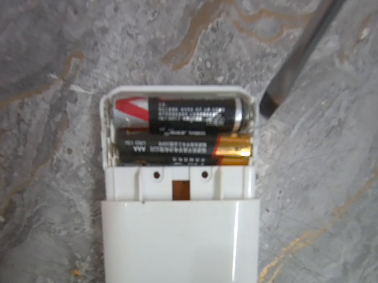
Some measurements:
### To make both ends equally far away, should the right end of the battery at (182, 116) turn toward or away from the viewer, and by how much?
Turn it toward the viewer by 1 deg.

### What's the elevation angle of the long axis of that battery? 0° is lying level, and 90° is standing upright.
8 deg.

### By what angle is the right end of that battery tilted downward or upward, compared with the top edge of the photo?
Down by 2 deg.

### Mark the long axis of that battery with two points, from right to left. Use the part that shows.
(251, 118) and (112, 114)

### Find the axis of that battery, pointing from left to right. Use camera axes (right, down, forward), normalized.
[1.00, 0.03, 0.04]

